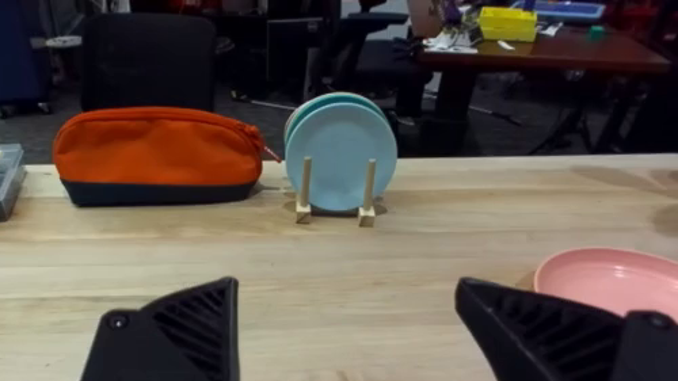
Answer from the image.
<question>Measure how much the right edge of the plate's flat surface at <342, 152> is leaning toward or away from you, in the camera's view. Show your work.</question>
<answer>Normal (right, down, forward): x=0.09, y=0.33, z=-0.94
Result: Away by 6 degrees.</answer>
